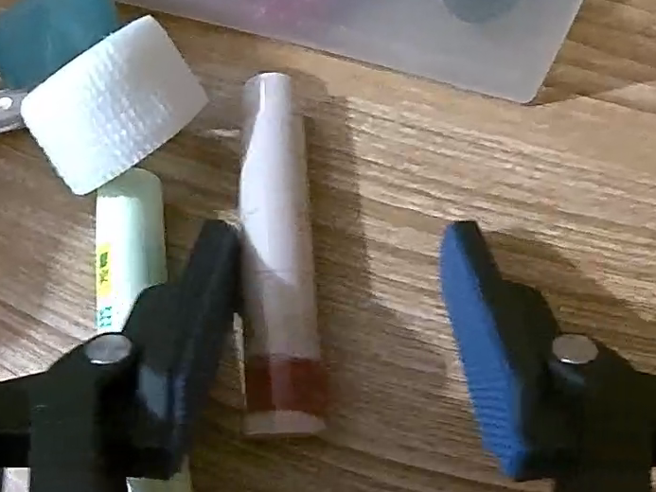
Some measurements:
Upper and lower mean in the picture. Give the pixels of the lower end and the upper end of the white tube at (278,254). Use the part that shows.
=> (286,434) and (274,73)
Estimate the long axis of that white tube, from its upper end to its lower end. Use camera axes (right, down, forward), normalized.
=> [0.07, 0.93, -0.36]
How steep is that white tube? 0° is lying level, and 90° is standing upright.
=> 0 degrees.
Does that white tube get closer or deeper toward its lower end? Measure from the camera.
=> Closer.
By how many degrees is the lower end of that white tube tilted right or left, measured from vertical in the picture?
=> Right by 2 degrees.
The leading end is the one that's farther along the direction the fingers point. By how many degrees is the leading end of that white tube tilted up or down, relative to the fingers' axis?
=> Up by 39 degrees.
